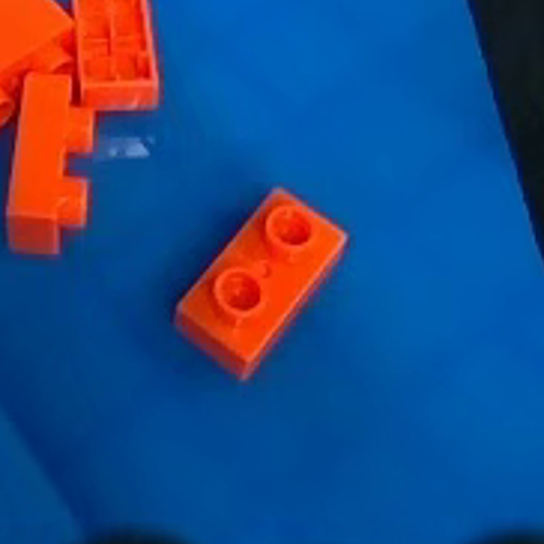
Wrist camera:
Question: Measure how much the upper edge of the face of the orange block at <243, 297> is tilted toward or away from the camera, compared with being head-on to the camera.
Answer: Away by 23°

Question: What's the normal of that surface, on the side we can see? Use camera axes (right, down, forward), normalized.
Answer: (0.09, -0.41, -0.91)

